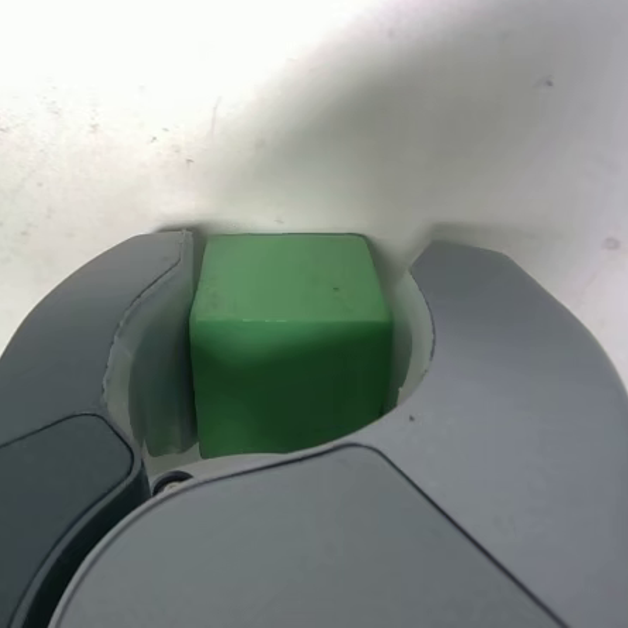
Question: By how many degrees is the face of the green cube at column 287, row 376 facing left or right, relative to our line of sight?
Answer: 3° right.

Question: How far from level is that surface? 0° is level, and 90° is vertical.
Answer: 7°.

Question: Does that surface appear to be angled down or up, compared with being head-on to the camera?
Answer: Down.

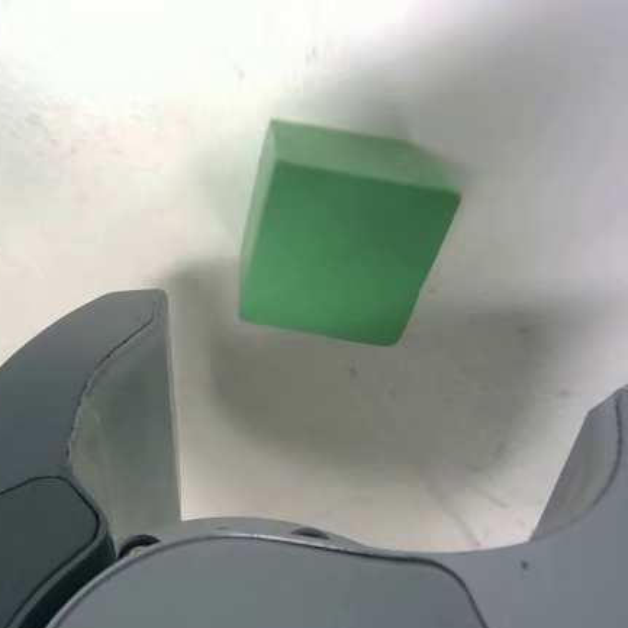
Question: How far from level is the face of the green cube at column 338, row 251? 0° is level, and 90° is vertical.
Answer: 2°.

